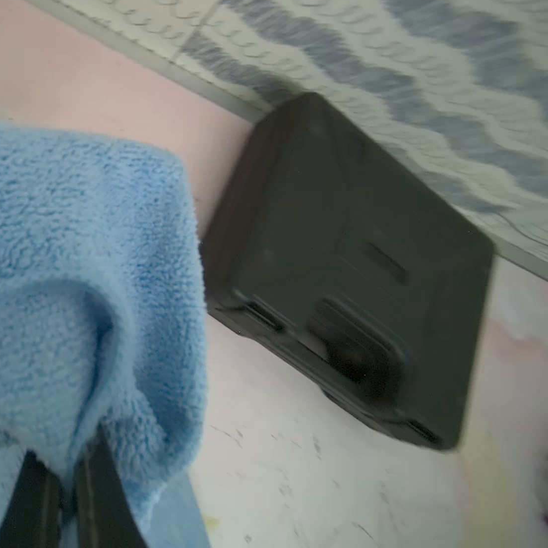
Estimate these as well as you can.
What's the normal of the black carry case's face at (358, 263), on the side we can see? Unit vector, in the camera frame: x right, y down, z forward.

[0.70, -0.10, -0.71]

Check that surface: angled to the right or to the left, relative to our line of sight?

to the right

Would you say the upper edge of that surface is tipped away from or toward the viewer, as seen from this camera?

away from the viewer

